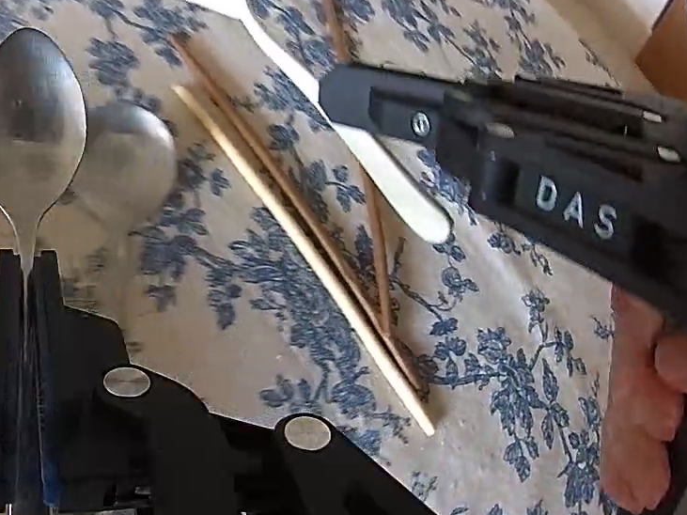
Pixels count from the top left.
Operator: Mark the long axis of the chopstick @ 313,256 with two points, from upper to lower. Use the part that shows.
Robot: 180,81 and 431,436
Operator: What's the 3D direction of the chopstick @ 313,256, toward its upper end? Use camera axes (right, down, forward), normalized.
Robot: x=-0.60, y=-0.79, z=0.13
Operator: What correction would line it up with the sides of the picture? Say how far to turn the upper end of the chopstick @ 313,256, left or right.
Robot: Turn it 35 degrees right
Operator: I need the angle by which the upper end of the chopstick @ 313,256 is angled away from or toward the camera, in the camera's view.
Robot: 11 degrees away
